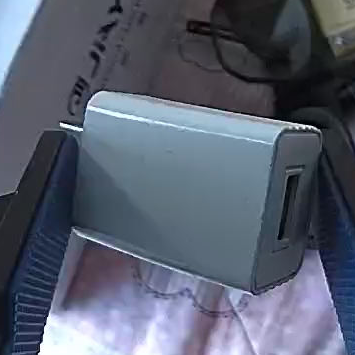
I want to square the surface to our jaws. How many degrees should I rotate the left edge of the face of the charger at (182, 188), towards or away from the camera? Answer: turn it 31 deg towards the camera
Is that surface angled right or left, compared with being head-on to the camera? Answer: left
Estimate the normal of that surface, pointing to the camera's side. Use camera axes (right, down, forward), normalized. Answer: x=-0.53, y=0.09, z=-0.85
